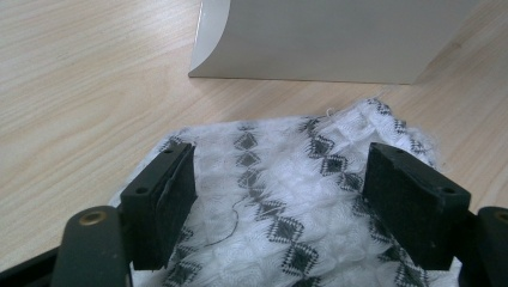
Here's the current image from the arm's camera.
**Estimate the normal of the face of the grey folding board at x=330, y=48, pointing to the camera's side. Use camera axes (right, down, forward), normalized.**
(-0.03, 0.86, -0.51)

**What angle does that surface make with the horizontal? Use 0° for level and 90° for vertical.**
87 degrees

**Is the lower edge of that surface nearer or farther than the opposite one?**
farther

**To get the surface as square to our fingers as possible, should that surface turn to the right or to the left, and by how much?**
turn it right by 2 degrees

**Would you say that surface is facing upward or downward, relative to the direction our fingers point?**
down

